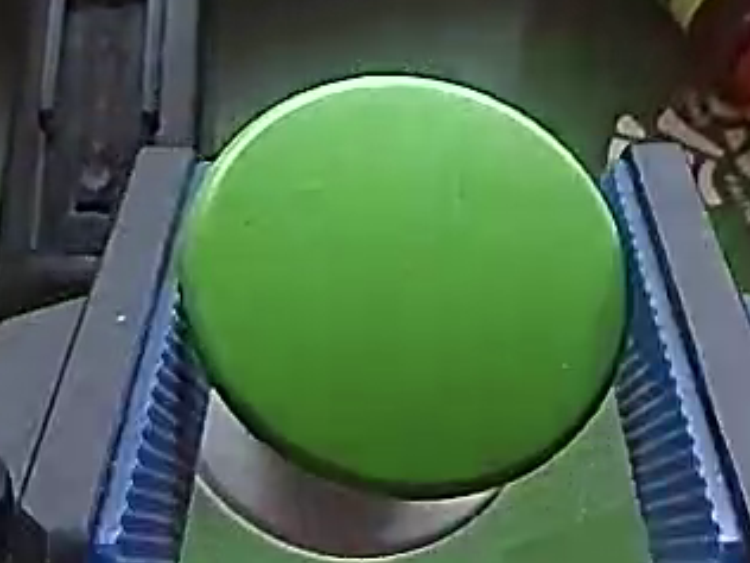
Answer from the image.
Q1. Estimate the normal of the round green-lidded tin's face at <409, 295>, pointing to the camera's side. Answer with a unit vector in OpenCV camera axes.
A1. [0.17, -0.30, -0.94]

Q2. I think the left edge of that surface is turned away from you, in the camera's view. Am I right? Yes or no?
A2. No

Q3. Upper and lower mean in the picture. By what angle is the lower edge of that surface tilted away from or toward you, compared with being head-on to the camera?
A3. Toward me by 17 degrees

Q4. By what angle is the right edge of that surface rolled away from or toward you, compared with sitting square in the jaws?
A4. Away from me by 10 degrees

